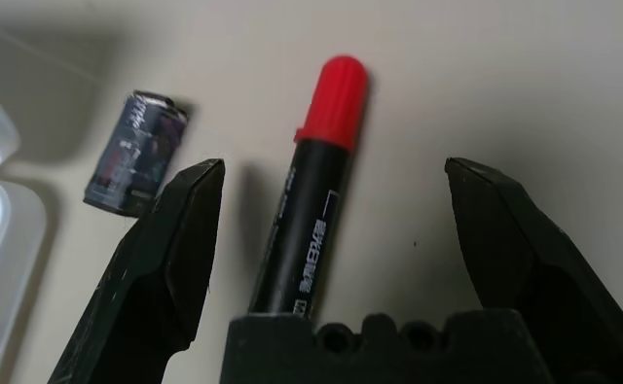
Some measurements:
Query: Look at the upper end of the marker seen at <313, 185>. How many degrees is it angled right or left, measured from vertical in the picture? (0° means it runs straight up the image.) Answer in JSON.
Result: {"direction": "right", "degrees": 15}
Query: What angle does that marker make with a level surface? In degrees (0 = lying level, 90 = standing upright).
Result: 3°
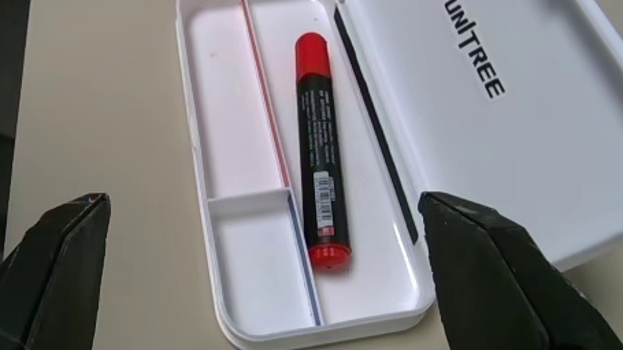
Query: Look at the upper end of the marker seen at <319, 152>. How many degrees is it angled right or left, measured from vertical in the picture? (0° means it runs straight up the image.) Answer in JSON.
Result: {"direction": "left", "degrees": 4}
